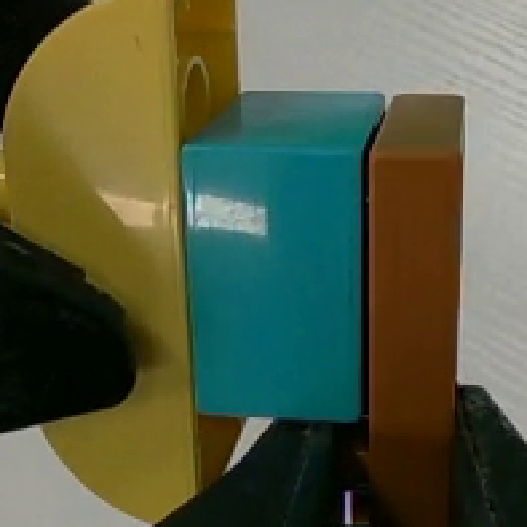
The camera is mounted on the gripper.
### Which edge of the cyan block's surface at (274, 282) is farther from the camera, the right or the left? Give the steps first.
Normal (right, down, forward): x=-0.19, y=0.34, z=-0.92
Result: Left.

